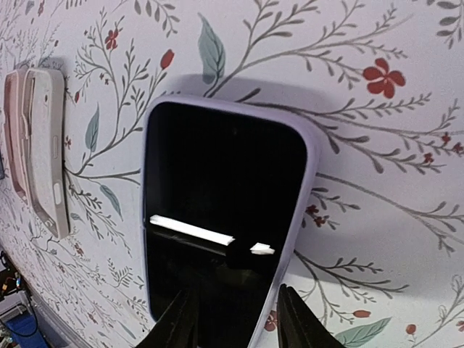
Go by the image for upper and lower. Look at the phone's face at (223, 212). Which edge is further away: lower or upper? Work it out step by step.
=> Normal (right, down, forward): (-0.42, 0.23, -0.88)
Result: Lower.
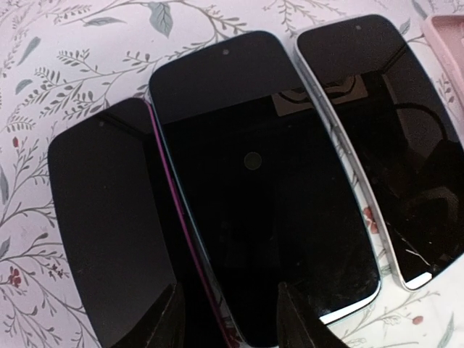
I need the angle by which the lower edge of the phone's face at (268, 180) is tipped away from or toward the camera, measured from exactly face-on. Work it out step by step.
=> Normal (right, down, forward): (-0.08, -0.13, -0.99)
Result: Toward by 6 degrees.
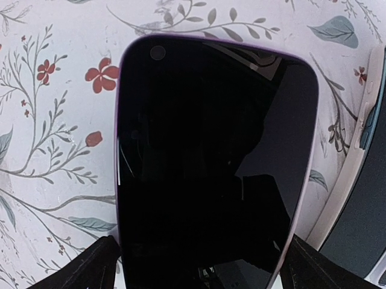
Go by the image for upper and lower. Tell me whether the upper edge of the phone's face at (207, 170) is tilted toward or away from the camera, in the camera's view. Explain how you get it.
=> Normal (right, down, forward): (-0.01, 0.11, -0.99)
Result: Toward.
